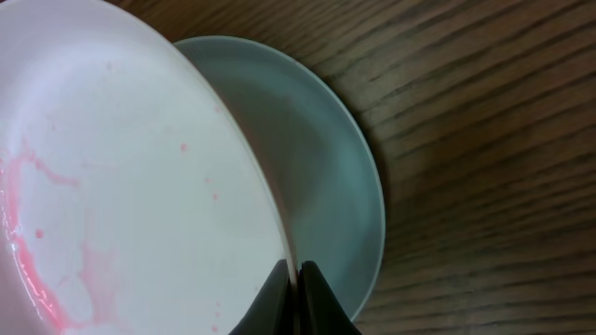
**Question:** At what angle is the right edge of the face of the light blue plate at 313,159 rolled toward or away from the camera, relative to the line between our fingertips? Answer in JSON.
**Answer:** {"direction": "toward", "degrees": 17}

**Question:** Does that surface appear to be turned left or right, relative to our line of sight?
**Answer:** Left

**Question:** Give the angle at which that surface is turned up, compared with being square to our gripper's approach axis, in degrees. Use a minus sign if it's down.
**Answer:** 15

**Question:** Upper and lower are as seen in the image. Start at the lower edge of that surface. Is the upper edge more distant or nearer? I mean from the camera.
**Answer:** Nearer

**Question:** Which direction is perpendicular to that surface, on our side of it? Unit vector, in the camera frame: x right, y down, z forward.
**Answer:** [-0.30, 0.16, -0.94]

